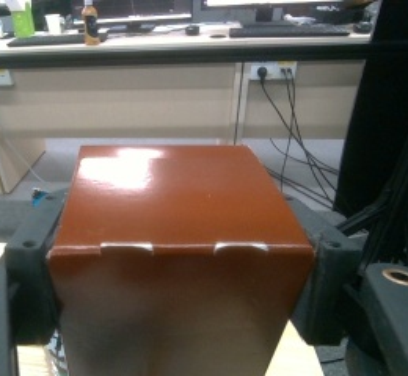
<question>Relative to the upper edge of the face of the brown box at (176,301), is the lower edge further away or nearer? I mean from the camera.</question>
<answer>Further away.</answer>
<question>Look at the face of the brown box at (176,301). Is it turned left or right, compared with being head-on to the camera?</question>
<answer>Right.</answer>
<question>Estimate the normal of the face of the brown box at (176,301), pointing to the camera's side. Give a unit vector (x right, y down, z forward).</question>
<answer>[0.20, 0.52, -0.83]</answer>
